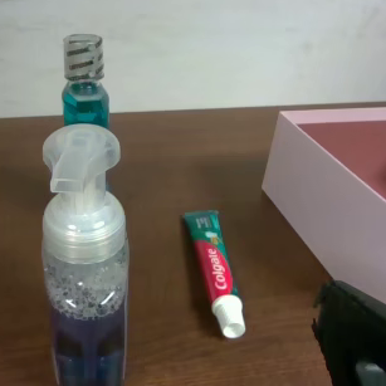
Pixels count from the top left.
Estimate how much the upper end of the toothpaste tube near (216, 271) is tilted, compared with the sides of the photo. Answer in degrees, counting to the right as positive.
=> -16
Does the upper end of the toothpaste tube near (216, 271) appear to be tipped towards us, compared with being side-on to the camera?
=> No
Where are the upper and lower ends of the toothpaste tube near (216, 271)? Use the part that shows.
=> (199, 210) and (235, 337)
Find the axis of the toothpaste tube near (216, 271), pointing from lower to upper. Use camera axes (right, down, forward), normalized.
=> [-0.15, -0.55, 0.82]
